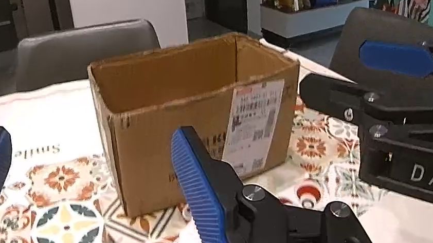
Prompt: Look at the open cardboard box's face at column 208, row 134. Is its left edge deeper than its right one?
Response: No

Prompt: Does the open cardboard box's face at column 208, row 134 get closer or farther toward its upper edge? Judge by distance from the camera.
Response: Closer

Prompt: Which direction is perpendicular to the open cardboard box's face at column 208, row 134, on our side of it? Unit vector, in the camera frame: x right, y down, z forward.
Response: (0.49, 0.50, -0.72)

